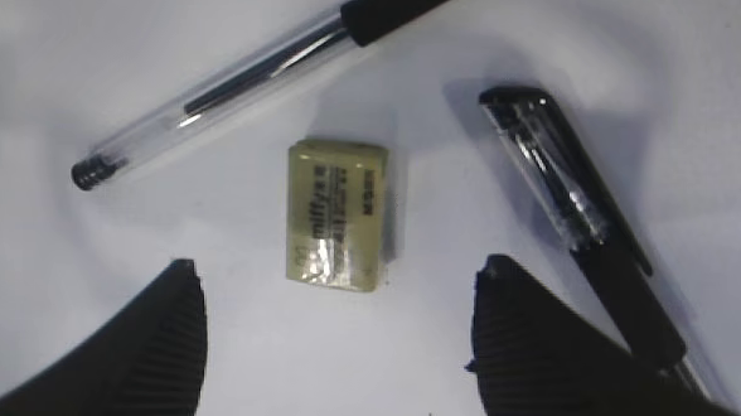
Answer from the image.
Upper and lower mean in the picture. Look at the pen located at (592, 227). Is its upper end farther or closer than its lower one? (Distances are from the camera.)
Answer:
Closer
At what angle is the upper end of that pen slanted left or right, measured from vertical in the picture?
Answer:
Left by 29 deg
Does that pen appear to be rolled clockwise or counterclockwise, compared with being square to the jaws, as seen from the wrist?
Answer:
Counterclockwise
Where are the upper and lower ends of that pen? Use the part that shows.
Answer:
(508, 79) and (690, 402)
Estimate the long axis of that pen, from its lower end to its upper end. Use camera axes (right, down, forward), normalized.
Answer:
[-0.49, -0.85, -0.16]
